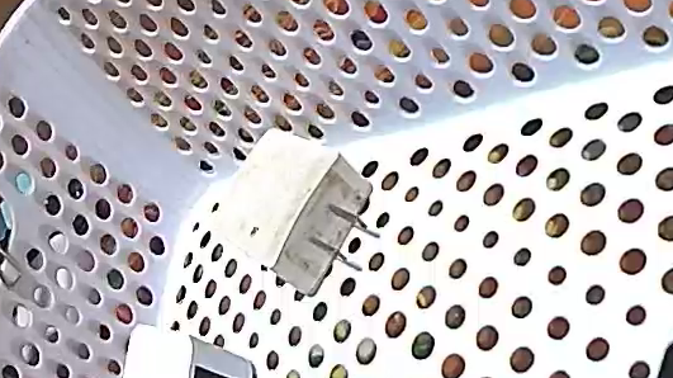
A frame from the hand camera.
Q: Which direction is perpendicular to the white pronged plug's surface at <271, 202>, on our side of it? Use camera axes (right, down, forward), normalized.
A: (-0.63, -0.46, -0.63)
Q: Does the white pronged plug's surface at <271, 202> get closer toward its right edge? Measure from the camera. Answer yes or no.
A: Yes.
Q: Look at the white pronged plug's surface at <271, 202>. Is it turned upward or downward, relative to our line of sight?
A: Upward.
